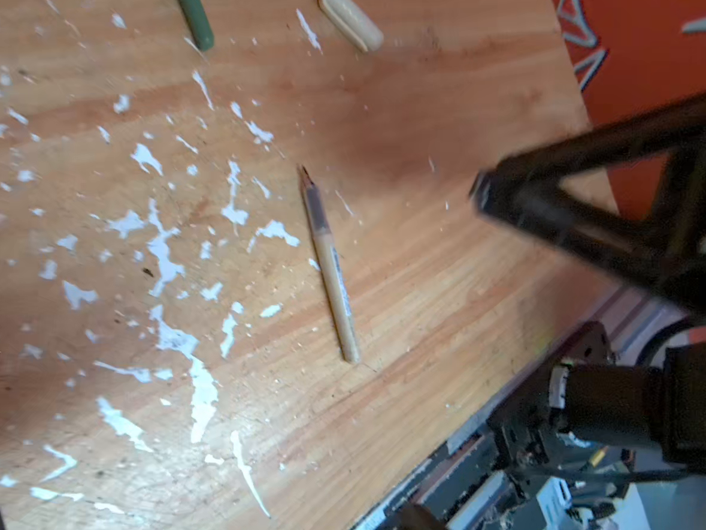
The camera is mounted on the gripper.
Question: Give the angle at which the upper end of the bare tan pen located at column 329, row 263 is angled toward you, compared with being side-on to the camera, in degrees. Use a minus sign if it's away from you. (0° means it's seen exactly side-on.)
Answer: 1

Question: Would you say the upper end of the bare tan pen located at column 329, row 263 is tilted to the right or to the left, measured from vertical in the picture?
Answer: left

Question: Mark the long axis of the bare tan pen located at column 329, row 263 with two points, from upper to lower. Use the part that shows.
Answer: column 303, row 164 and column 354, row 363

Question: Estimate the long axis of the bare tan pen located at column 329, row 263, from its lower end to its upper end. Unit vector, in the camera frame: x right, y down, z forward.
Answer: (-0.26, -0.97, -0.03)

